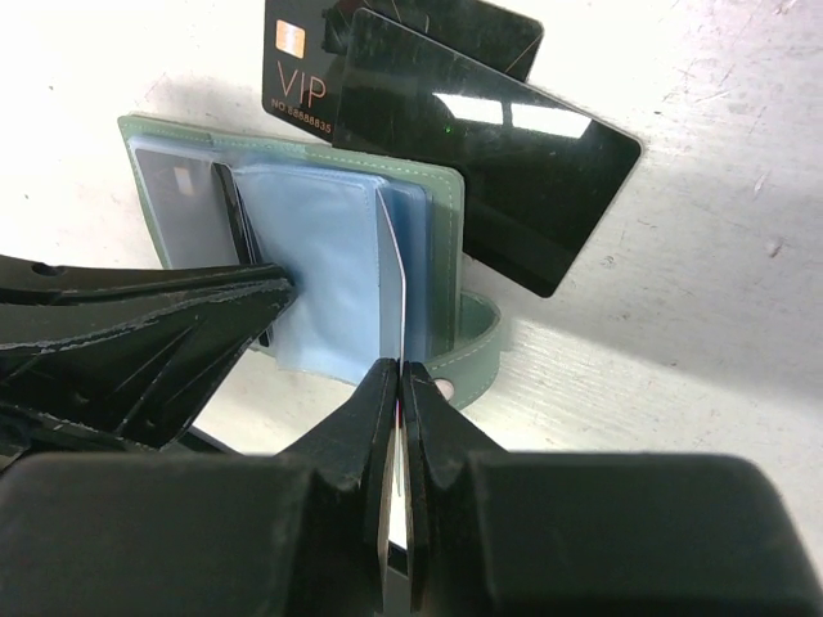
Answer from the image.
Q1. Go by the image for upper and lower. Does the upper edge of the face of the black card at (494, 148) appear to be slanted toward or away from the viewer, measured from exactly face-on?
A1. Toward the viewer

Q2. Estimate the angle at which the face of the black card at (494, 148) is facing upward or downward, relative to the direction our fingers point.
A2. Upward by 15 degrees

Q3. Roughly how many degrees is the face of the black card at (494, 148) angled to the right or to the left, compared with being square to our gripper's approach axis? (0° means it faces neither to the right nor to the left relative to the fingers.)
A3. To the left by 31 degrees

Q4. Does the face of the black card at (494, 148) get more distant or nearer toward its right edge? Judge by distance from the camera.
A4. Nearer

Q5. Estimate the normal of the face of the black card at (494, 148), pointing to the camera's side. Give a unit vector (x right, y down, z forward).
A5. x=-0.49, y=0.49, z=-0.72

